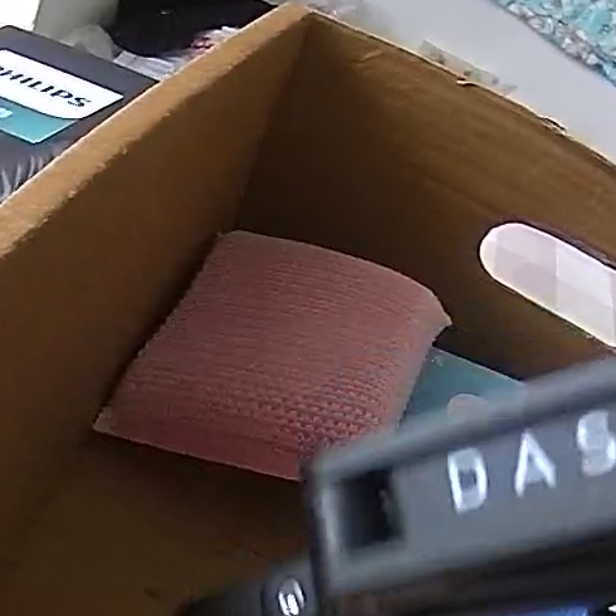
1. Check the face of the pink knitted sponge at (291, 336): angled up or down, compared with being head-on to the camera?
Up
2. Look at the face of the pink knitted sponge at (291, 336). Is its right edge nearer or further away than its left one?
Further away
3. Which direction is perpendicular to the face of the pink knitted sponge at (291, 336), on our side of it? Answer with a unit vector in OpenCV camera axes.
[0.22, -0.71, -0.67]
